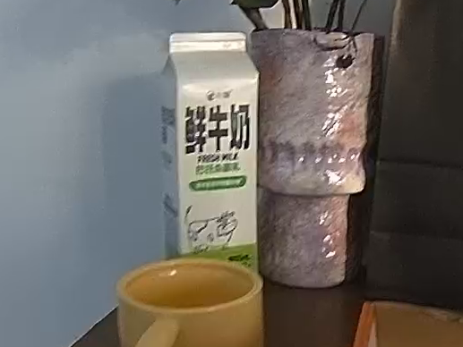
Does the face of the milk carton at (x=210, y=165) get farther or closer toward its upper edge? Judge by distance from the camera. closer
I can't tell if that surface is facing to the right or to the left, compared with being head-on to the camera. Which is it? right
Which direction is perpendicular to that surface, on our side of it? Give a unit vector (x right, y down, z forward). x=0.30, y=0.16, z=-0.94
